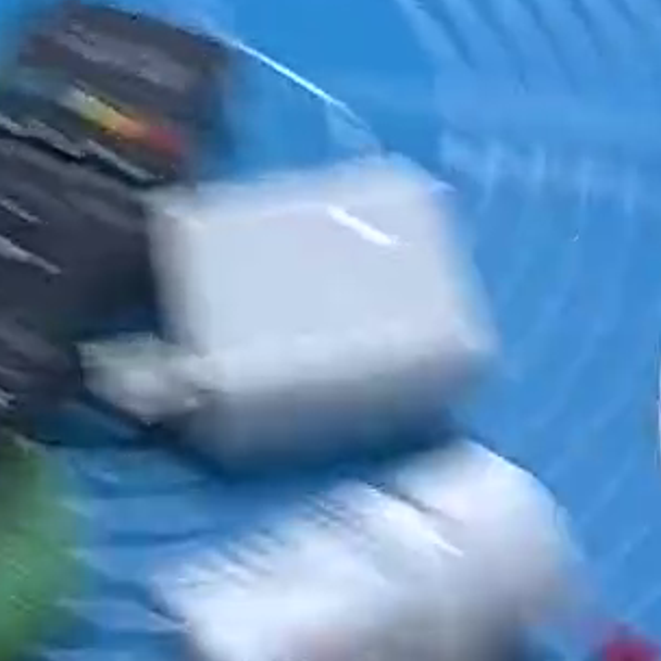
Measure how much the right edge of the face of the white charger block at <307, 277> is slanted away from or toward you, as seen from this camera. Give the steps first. Normal (right, down, forward): (0.04, -0.52, -0.86)
Result: 2 degrees away
